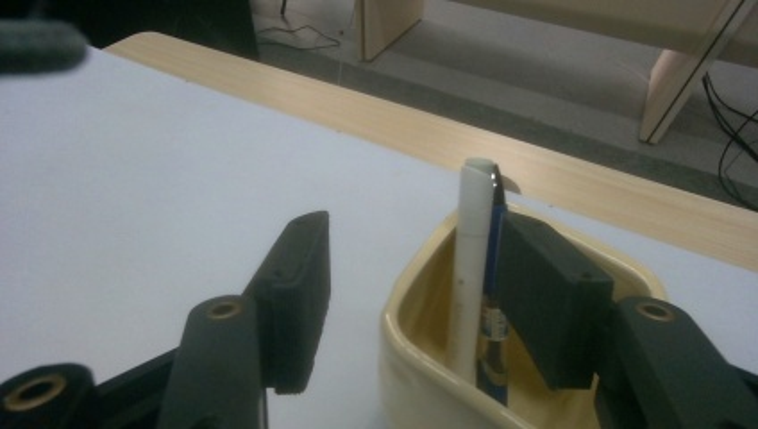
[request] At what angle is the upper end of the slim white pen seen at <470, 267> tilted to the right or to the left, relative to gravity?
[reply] 14° to the left
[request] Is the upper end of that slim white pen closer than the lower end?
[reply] yes
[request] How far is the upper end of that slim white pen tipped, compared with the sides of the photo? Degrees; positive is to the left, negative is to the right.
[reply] -5
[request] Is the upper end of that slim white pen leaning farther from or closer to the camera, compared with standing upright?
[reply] farther from the camera
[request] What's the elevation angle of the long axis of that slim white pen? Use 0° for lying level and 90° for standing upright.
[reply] 60°
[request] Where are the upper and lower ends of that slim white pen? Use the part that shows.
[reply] <479, 159> and <460, 381>
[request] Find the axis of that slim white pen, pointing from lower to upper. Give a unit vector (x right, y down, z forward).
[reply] (0.00, -0.94, -0.34)
